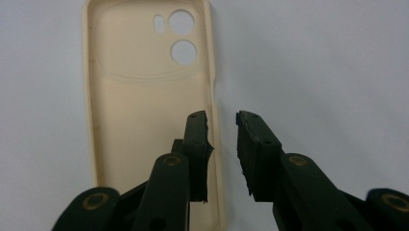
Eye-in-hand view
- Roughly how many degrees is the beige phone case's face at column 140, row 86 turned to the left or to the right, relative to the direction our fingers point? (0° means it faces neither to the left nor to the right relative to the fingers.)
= to the right by 3°
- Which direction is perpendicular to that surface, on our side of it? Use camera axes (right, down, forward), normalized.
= [0.05, -0.02, -1.00]
